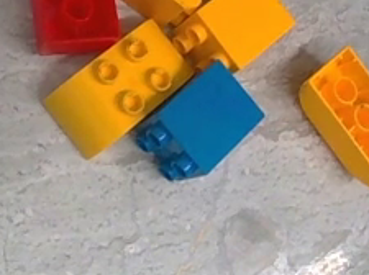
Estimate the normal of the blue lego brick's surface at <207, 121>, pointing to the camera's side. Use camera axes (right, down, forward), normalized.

[0.36, -0.12, -0.93]

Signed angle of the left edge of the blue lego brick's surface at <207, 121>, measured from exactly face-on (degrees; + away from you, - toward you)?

-23

